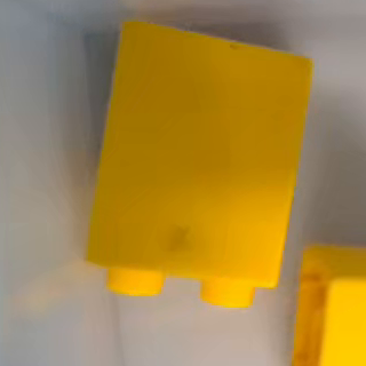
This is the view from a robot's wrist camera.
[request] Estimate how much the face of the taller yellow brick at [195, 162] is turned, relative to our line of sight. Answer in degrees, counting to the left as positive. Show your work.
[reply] Normal (right, down, forward): [-0.07, 0.15, -0.99]
Result: 3
